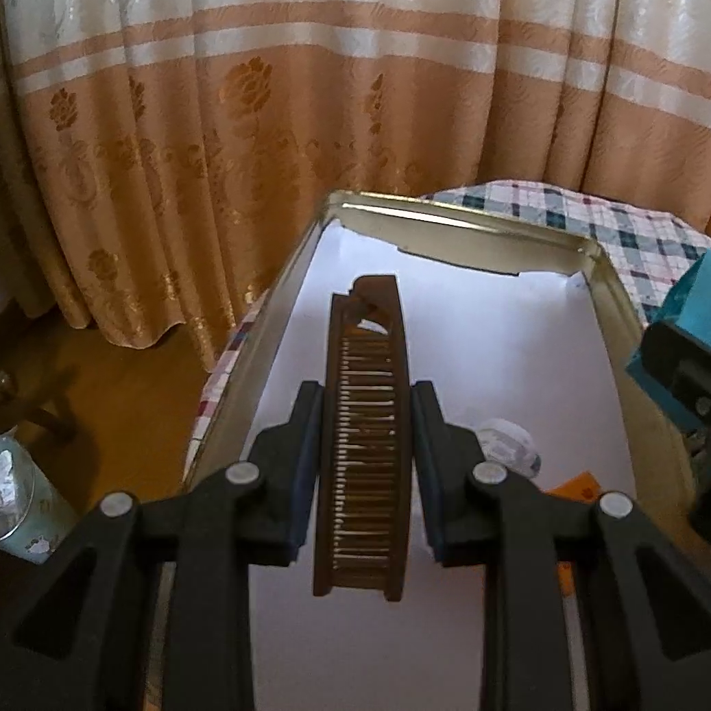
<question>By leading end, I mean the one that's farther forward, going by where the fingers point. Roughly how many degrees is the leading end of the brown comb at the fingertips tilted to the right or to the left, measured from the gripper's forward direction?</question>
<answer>Right by 2°.</answer>
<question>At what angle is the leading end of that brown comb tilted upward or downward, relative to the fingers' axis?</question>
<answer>Up by 36°.</answer>
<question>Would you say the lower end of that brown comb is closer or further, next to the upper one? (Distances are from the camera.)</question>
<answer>Closer.</answer>
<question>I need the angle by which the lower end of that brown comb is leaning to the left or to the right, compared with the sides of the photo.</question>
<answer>Left by 1°.</answer>
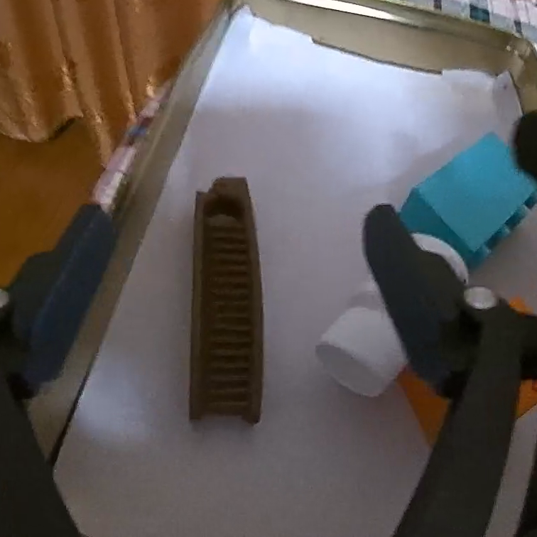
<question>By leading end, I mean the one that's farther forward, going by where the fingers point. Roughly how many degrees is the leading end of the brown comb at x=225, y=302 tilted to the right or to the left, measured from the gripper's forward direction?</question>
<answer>Left by 3°.</answer>
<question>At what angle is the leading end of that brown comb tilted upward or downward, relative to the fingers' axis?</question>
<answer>Up by 27°.</answer>
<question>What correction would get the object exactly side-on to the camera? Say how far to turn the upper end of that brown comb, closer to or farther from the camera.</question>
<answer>Turn it closer to the camera by 23°.</answer>
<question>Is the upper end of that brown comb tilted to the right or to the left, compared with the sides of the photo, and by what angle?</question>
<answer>Left by 2°.</answer>
